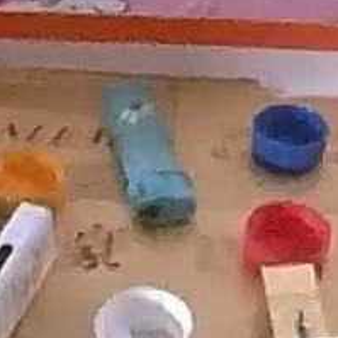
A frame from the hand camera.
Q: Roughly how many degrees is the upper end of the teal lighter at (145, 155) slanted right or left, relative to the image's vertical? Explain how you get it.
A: Ends: upper (121, 79); lower (170, 230)
Result: left by 18 degrees
